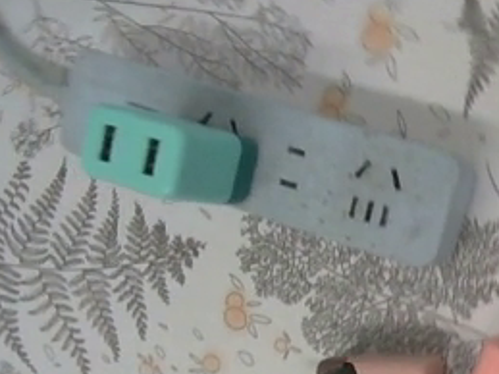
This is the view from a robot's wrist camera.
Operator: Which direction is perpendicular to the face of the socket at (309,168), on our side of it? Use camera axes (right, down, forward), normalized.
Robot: x=-0.54, y=-0.06, z=-0.84
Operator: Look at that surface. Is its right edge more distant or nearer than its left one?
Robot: nearer
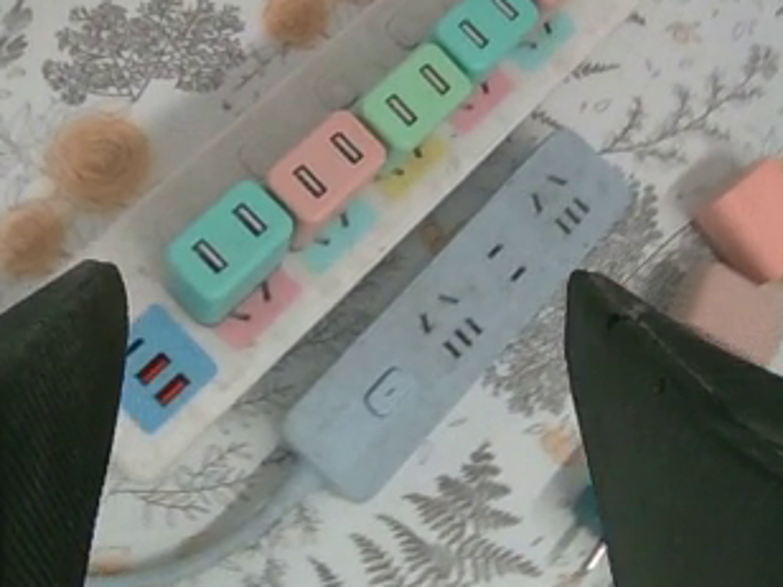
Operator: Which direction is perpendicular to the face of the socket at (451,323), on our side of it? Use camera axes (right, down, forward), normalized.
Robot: x=0.26, y=-0.16, z=-0.95
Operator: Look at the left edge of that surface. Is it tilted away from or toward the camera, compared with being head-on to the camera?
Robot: toward the camera
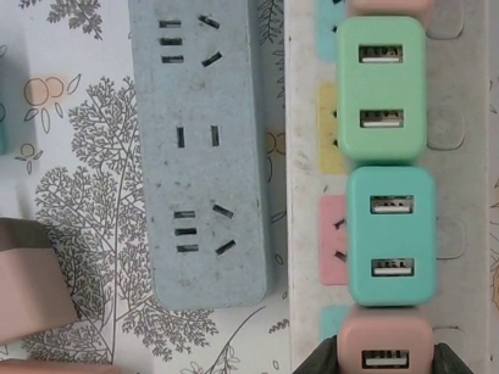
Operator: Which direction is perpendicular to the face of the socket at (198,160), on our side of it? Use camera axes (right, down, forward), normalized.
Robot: x=-0.22, y=-0.15, z=-0.97
